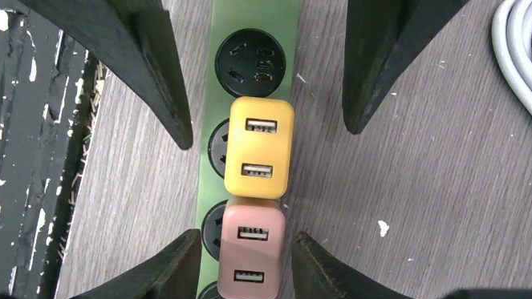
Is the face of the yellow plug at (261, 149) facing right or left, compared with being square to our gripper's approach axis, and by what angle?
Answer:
1 deg right
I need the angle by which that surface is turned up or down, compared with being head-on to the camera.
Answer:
2 deg up
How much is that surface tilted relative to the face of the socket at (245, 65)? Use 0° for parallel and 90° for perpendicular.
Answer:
2 deg
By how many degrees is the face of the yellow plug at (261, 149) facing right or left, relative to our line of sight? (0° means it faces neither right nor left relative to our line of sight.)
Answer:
3 deg right
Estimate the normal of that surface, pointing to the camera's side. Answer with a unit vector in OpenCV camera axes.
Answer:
[0.06, -0.03, -1.00]
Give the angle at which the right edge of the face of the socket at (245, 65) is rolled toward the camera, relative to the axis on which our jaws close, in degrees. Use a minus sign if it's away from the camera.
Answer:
0
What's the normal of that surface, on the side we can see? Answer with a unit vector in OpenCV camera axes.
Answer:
[0.04, -0.06, -1.00]
